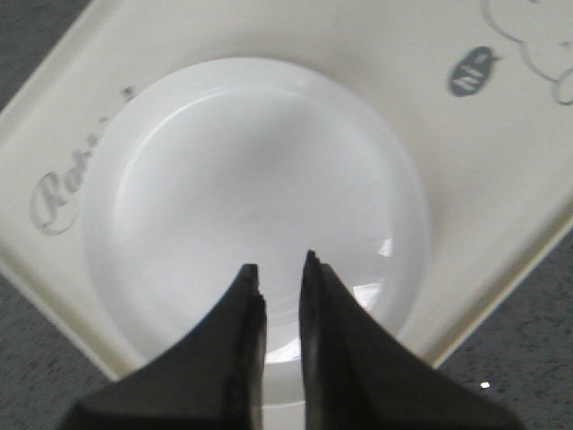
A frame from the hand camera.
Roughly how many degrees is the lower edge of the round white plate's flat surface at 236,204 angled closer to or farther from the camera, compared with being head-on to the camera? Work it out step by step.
Normal (right, down, forward): (-0.10, 0.03, -0.99)
Result: Farther by 1°

